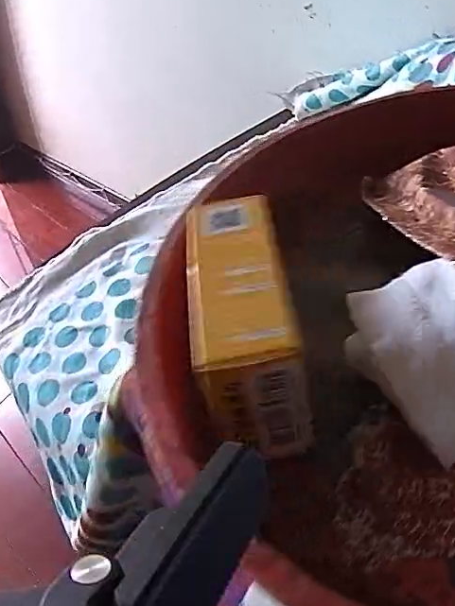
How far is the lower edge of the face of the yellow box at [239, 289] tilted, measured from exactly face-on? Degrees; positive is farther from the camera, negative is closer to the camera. -50
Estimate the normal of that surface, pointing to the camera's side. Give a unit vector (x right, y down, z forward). [-0.20, -0.74, -0.65]
